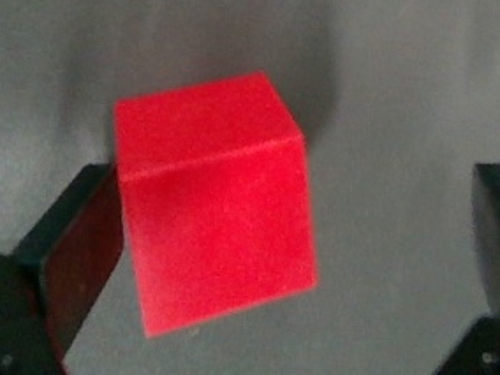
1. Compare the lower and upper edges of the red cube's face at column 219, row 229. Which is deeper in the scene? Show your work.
Normal (right, down, forward): [0.22, 0.46, -0.86]
Result: Lower.
